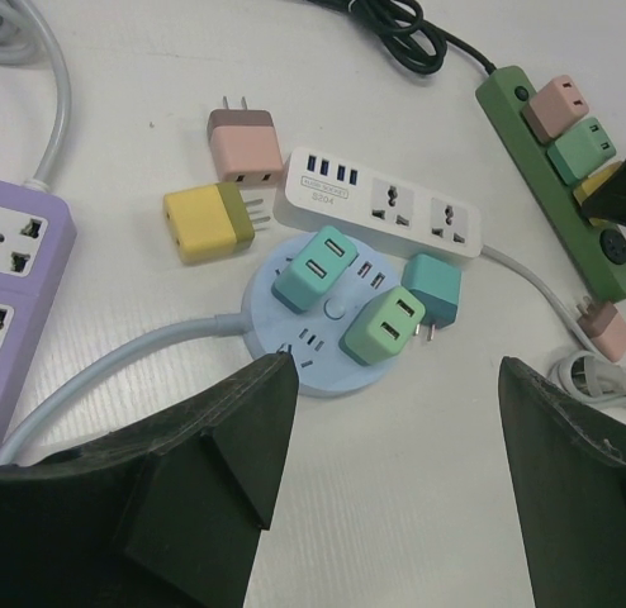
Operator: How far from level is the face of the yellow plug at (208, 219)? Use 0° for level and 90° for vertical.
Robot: 3 degrees
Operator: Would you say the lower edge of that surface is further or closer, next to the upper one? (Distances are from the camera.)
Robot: closer
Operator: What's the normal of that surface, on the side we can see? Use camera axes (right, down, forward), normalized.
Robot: x=0.25, y=-0.23, z=-0.94
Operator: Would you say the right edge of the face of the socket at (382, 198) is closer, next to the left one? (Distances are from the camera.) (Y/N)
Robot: N
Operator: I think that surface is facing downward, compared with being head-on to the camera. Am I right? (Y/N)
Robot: N
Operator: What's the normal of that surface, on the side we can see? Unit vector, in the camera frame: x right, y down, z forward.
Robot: x=0.30, y=-0.27, z=-0.92
